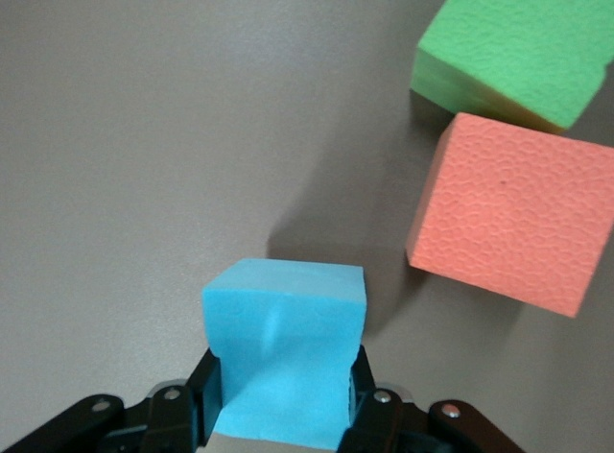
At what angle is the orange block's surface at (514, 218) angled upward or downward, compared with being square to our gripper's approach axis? 1 degree down
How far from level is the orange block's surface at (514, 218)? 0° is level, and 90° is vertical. 8 degrees
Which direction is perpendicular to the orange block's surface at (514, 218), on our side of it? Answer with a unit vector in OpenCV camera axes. x=-0.21, y=0.09, z=-0.97
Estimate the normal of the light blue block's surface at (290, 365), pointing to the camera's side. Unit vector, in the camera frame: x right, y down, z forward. x=-0.12, y=0.19, z=-0.97
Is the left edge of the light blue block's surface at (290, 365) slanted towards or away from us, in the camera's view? Away
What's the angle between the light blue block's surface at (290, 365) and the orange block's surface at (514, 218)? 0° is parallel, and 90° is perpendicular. 8 degrees
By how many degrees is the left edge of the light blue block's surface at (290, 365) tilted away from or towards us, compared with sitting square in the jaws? 6 degrees away
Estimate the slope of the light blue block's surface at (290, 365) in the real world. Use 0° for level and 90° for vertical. 3 degrees
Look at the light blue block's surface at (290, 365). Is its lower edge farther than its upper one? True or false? True
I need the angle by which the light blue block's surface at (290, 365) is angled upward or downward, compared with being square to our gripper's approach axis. 7 degrees down
